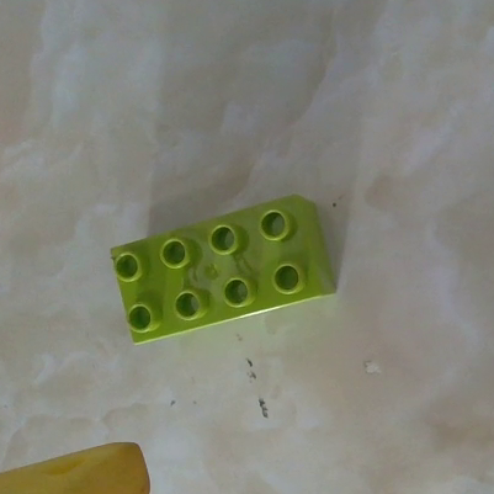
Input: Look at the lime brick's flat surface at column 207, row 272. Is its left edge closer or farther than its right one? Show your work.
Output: Normal (right, down, forward): x=-0.38, y=-0.07, z=-0.92
Result: Farther.
